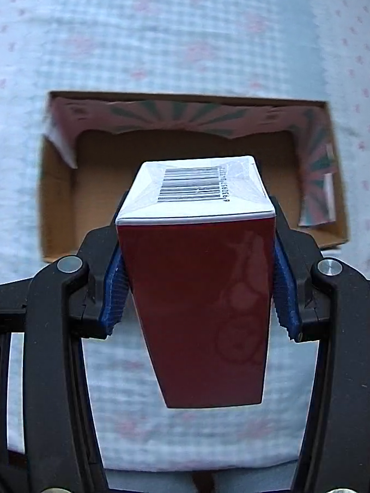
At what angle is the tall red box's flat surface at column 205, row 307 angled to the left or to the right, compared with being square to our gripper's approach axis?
0 degrees
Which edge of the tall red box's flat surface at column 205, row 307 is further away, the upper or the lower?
lower
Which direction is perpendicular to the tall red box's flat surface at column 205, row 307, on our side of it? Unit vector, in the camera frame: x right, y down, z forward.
(-0.04, 0.54, -0.84)
